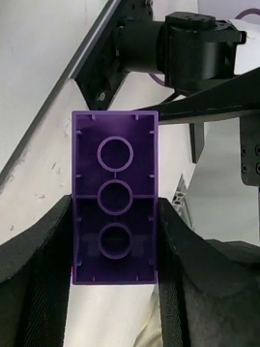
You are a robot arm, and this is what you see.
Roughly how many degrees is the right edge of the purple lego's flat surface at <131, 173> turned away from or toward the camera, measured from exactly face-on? 0 degrees.
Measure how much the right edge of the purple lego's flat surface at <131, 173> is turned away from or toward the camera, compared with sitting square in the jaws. 0 degrees.
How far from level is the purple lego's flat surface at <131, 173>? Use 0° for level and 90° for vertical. 68 degrees.
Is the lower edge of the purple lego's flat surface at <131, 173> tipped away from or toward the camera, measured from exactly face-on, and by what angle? 1 degree away.
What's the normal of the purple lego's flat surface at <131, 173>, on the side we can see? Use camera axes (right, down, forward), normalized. x=-0.01, y=0.02, z=-1.00
